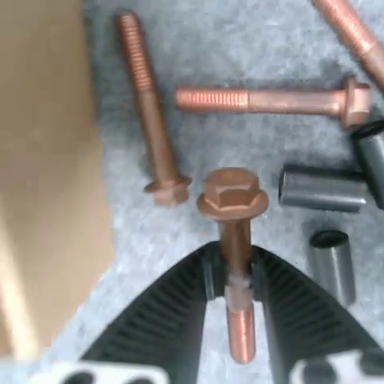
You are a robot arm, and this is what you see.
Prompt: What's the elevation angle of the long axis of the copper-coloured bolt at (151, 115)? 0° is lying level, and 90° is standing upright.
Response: 5°

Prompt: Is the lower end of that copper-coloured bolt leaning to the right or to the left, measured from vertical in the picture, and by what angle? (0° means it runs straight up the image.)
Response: to the right by 14°

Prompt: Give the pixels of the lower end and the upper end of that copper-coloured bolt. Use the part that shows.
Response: (173, 206) and (126, 12)

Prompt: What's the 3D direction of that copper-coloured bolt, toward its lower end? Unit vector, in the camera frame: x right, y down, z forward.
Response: [0.20, 0.94, 0.26]

